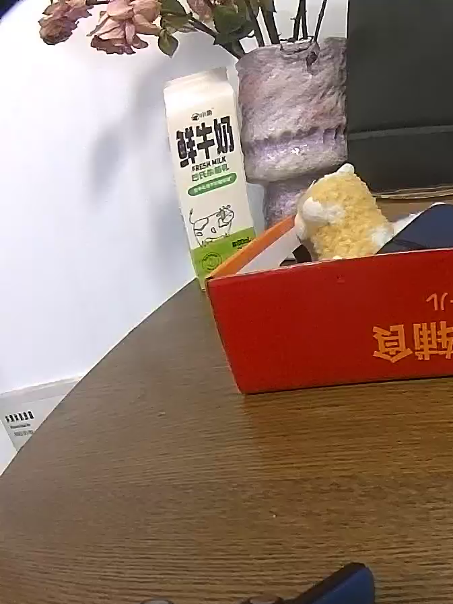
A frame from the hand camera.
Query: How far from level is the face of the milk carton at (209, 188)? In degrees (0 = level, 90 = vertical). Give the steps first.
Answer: Normal (right, down, forward): (0.14, 0.23, -0.96)
Up: (-0.28, -0.92, -0.27)
Result: 89°
